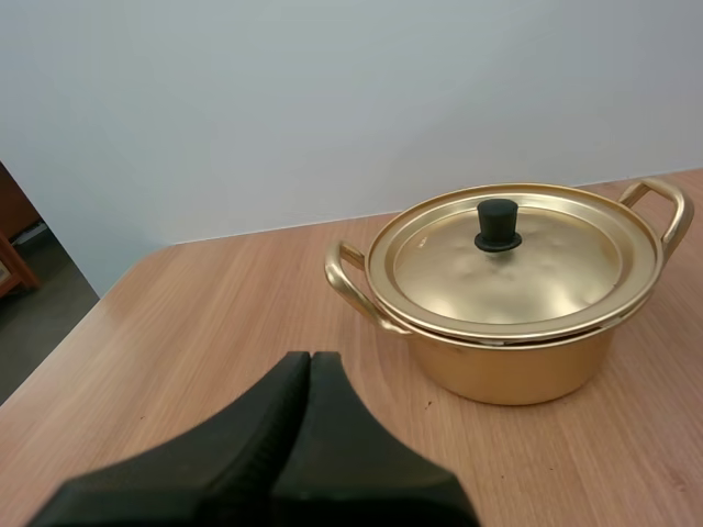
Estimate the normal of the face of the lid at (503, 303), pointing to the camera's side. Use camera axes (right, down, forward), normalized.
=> [-0.22, -0.81, -0.54]
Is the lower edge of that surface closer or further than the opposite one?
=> closer
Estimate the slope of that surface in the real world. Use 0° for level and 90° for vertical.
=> 1 degree
